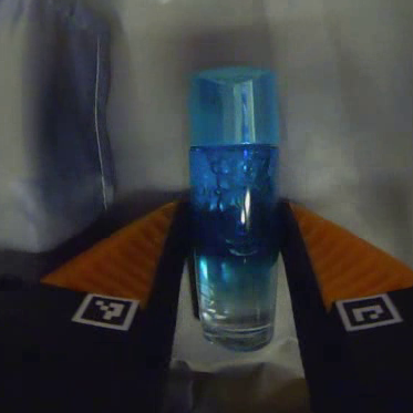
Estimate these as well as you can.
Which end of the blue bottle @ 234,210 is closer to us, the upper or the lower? upper
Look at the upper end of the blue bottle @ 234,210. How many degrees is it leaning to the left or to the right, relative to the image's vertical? 0°
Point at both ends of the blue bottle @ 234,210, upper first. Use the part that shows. 233,66 and 235,350
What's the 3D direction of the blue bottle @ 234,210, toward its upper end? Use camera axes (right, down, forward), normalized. [-0.01, -0.96, -0.28]
